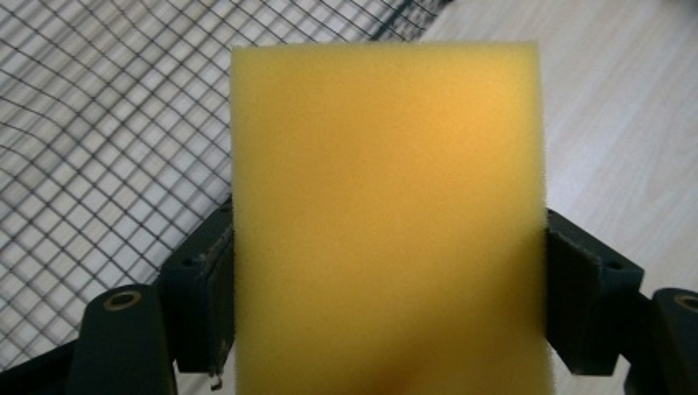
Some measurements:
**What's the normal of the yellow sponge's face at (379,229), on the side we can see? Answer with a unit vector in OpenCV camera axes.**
(0.01, 0.01, -1.00)

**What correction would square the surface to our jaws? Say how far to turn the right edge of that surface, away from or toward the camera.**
Turn it 1 degree toward the camera

